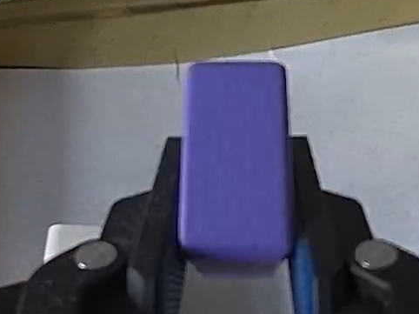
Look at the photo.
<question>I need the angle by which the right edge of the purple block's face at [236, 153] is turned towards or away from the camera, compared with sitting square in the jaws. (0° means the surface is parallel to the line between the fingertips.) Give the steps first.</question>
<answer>Normal (right, down, forward): [-0.03, -0.26, -0.96]
Line between the fingertips: [1.00, 0.01, -0.04]
Result: 0°.</answer>
